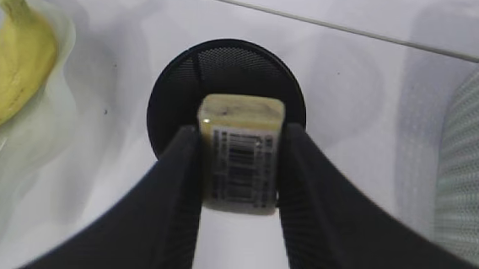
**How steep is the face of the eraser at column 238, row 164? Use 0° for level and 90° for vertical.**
39°

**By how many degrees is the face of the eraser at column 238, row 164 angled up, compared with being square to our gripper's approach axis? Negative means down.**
7

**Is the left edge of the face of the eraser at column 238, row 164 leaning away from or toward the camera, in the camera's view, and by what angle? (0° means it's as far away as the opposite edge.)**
away from the camera by 7°

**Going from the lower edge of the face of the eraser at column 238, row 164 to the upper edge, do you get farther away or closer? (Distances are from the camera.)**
closer

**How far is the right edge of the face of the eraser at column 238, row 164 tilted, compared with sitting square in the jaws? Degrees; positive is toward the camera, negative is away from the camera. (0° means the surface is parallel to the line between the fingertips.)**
7

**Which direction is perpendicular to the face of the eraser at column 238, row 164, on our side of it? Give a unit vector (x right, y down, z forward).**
x=-0.10, y=0.48, z=-0.87

